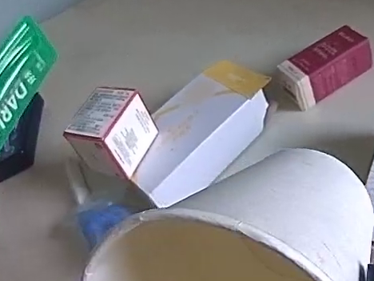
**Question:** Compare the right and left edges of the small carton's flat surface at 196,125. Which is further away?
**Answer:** left

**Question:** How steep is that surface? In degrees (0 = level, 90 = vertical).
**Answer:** 0°

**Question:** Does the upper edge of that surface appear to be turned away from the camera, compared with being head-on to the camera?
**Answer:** yep

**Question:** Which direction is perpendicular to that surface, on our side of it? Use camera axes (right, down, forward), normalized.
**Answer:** (-0.38, -0.64, -0.67)

